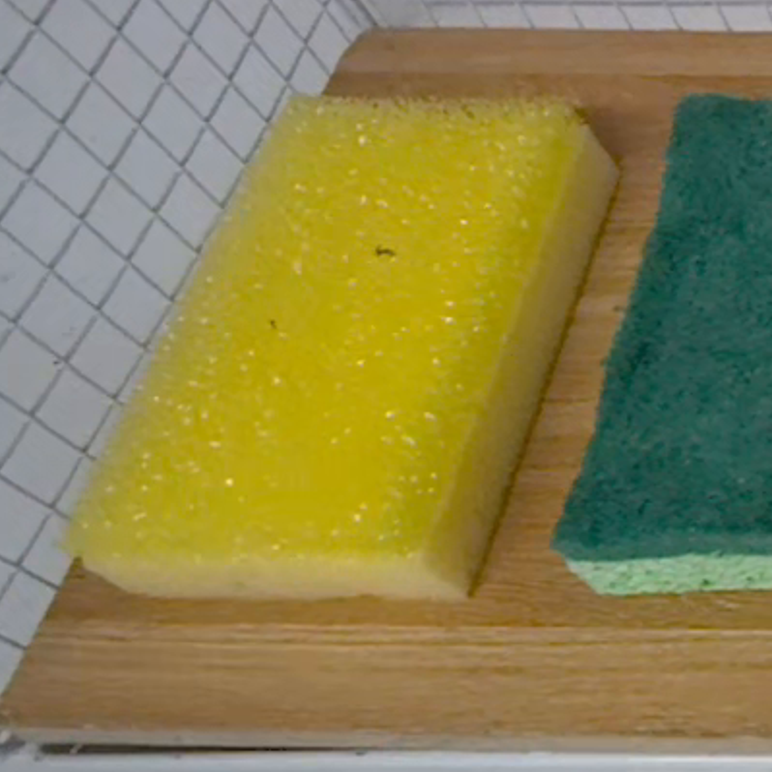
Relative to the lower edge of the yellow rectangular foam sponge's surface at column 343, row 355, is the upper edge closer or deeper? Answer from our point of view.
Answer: deeper
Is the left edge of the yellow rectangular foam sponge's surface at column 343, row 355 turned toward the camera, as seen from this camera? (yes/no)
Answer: no
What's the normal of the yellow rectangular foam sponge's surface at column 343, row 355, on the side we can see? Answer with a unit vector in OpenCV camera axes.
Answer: [-0.51, -0.56, -0.66]
